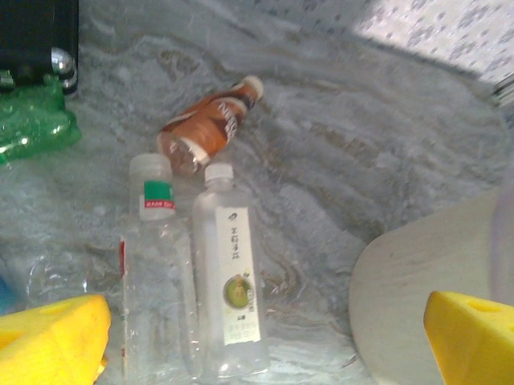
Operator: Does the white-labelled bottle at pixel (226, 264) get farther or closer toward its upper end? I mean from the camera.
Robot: farther
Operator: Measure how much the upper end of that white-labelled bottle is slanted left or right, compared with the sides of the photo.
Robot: left by 5°
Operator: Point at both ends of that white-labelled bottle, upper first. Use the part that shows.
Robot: (217, 163) and (236, 379)
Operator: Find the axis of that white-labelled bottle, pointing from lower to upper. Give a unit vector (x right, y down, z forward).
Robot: [-0.12, -0.93, 0.34]
